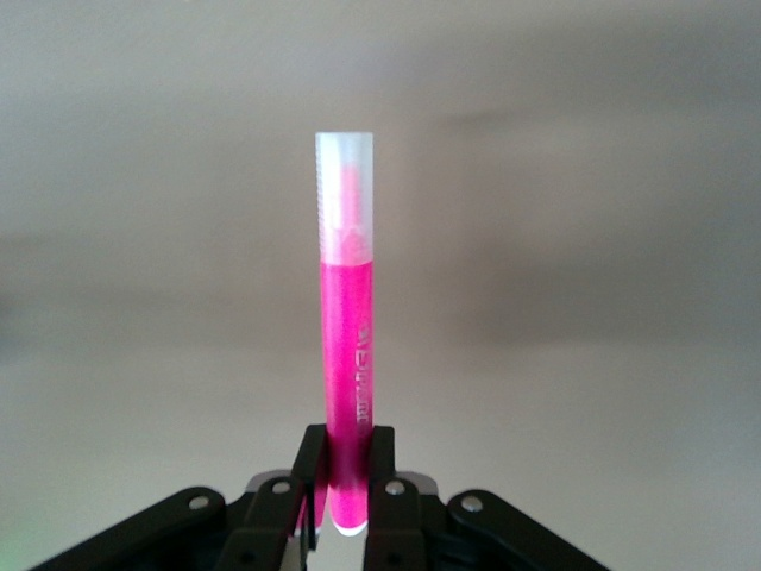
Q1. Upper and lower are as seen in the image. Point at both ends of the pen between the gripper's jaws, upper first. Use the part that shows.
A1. (344, 132) and (350, 534)

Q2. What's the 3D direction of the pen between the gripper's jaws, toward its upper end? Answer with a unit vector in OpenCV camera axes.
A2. x=0.00, y=-0.97, z=-0.24

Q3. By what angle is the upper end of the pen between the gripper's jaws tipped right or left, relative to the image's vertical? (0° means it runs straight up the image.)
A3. 1° left.

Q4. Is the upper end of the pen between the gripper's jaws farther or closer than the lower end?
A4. Closer.

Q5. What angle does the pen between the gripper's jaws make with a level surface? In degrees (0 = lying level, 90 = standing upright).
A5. 18°.

